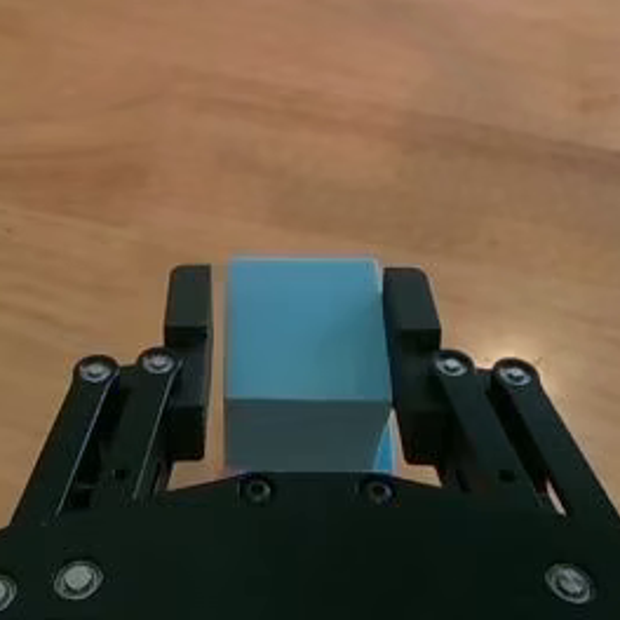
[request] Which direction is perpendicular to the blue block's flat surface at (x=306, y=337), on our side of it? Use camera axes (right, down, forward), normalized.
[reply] [0.01, -0.54, -0.84]
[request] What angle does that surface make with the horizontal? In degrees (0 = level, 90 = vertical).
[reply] 8°
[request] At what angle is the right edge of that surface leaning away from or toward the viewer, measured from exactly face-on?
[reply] away from the viewer by 1°
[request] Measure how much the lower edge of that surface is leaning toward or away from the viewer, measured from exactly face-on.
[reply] toward the viewer by 31°
